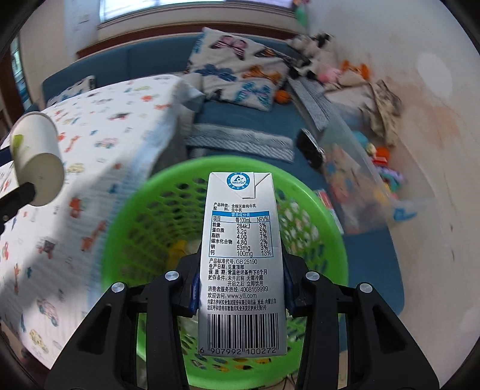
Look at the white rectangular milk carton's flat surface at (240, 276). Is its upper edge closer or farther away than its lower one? Farther away.
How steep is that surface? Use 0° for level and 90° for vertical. 3 degrees.
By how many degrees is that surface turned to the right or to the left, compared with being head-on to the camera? 3 degrees right.
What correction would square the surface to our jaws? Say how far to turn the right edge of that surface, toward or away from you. Turn it 3 degrees toward me.
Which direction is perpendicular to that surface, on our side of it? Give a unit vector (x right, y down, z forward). x=0.05, y=-0.58, z=-0.82
